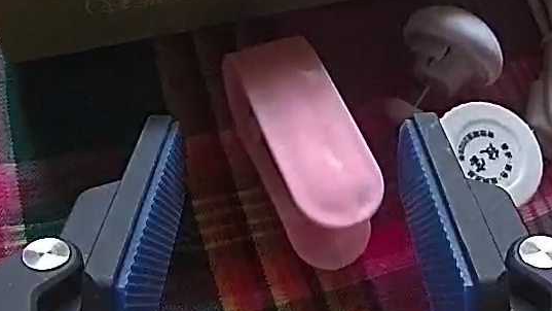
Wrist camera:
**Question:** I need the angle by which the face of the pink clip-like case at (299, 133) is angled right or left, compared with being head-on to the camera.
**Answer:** 8 degrees right

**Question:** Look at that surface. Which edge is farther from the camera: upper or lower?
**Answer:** the upper edge

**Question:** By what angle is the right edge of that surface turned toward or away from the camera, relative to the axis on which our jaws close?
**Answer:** 6 degrees away from the camera

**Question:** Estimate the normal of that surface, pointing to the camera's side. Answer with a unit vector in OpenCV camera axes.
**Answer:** (0.09, -0.48, -0.87)

